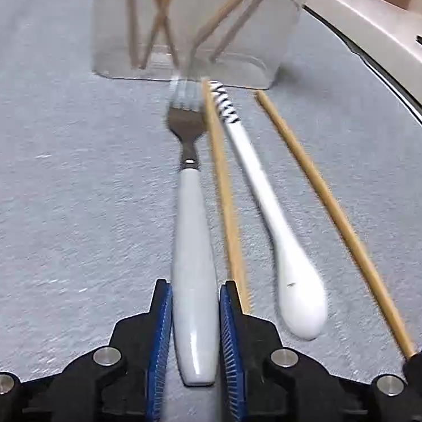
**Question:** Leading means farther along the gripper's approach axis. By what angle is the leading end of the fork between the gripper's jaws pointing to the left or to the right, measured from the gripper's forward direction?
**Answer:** 3° left

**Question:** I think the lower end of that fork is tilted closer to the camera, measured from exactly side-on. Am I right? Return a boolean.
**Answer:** true

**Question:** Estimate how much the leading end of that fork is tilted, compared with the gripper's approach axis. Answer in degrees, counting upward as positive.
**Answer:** 30

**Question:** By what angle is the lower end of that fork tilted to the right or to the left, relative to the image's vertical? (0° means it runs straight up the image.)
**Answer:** 3° right

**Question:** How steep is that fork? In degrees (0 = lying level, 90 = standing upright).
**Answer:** 4°

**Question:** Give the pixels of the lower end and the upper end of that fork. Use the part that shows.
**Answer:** column 200, row 385 and column 184, row 76

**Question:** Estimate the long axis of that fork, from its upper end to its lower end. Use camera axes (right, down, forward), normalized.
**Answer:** [0.07, 0.73, -0.68]

